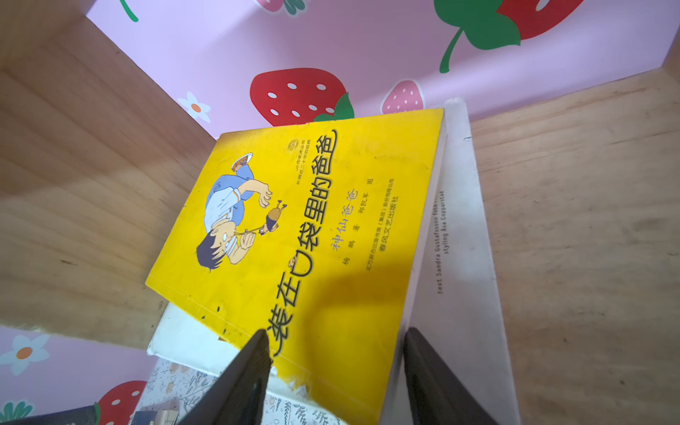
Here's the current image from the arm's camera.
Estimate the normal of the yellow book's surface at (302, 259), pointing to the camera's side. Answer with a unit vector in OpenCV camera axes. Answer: [-0.46, -0.43, -0.78]
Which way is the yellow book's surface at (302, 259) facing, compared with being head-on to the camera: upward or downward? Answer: Up
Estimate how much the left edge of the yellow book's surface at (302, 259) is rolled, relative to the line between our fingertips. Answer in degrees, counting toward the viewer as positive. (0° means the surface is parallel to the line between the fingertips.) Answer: -28
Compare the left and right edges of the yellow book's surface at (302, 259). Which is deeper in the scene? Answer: Left
